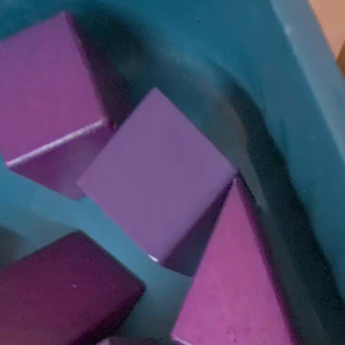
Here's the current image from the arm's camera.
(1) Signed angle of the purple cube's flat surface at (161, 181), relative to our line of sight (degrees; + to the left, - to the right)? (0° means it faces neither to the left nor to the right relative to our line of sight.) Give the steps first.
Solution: Normal (right, down, forward): [-0.33, -0.30, -0.89]
Result: 22
